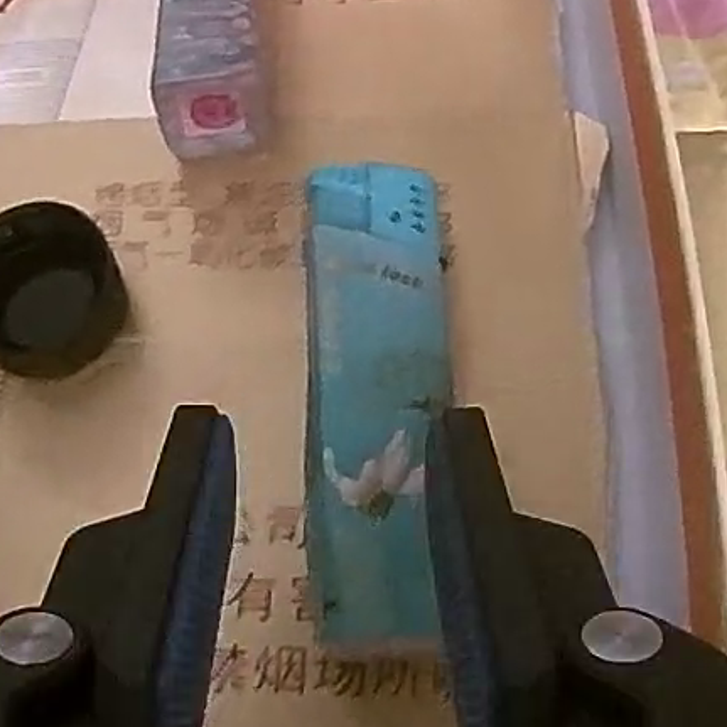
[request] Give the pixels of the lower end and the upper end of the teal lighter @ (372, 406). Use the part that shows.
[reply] (371, 648) and (370, 164)
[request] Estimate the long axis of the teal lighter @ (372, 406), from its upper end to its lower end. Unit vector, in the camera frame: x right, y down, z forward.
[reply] [0.00, 0.91, -0.41]
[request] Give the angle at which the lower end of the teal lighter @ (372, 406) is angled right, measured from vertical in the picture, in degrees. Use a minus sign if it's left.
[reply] 0
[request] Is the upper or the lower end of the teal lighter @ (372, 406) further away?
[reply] The upper end
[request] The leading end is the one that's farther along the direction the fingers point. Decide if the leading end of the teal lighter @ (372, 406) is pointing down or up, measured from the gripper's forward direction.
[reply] Up
